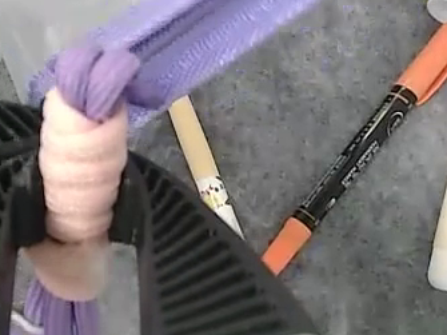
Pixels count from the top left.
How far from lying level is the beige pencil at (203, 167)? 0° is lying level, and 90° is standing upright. 4 degrees
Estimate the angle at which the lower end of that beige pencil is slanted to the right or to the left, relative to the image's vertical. 23 degrees right
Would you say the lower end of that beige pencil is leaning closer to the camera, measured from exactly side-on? yes
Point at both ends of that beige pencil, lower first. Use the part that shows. (233, 236) and (174, 100)
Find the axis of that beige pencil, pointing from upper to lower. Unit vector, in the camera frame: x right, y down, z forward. (0.39, 0.90, -0.18)
